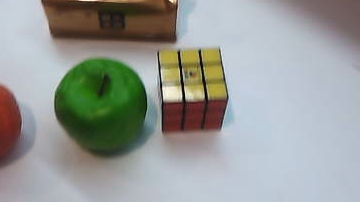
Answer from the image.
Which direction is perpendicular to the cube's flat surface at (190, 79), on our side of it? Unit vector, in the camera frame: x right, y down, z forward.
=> x=0.04, y=-0.51, z=-0.86
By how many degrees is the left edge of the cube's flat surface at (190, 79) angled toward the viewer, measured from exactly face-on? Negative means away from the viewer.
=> 4
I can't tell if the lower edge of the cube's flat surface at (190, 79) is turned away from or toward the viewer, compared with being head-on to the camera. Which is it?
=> Toward the viewer.
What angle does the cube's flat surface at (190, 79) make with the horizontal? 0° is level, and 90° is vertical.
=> 0°.
